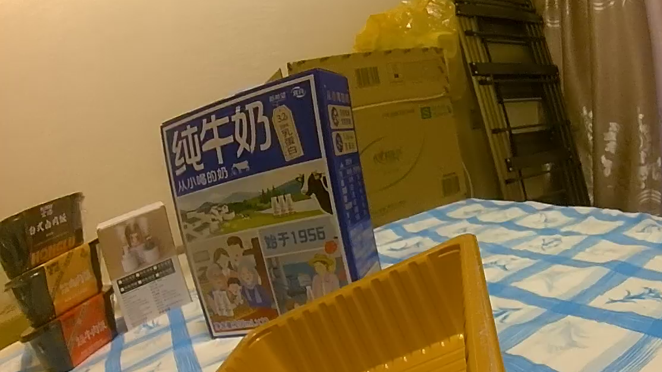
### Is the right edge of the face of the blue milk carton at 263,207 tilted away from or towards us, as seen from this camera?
Towards.

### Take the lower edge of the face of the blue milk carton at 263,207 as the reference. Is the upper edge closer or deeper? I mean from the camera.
Closer.

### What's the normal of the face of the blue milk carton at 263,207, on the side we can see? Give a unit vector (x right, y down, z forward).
x=-0.36, y=0.13, z=-0.92

